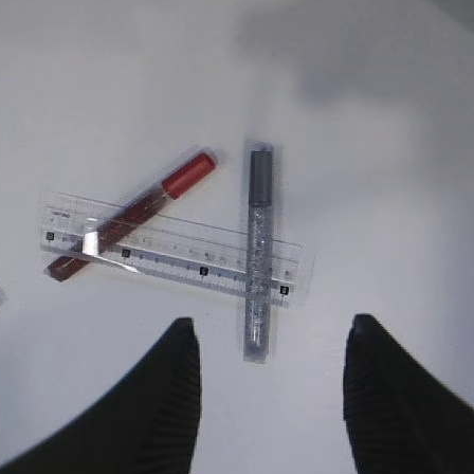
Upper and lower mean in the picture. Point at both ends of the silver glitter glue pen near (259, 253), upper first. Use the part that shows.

(263, 147) and (255, 362)

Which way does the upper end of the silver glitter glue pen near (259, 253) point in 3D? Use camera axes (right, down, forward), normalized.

x=0.03, y=-0.99, z=-0.15

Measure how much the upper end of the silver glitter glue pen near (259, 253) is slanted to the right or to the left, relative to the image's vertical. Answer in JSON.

{"direction": "right", "degrees": 2}

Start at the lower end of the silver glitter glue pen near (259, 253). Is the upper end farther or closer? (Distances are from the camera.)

Closer.

